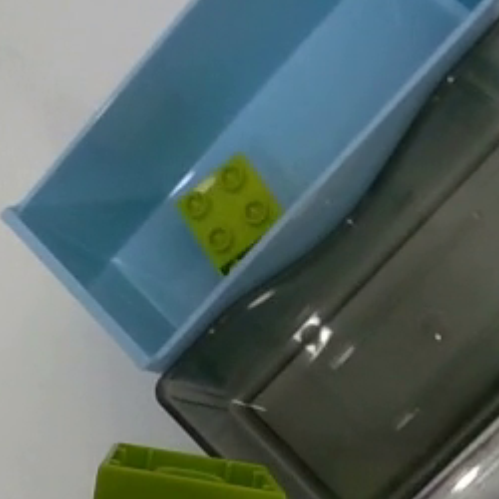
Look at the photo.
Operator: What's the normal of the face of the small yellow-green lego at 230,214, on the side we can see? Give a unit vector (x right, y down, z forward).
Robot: (-0.25, -0.23, -0.94)
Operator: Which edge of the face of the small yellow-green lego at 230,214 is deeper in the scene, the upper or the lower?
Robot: upper
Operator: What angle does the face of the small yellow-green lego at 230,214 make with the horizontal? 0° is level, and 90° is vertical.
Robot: 2°
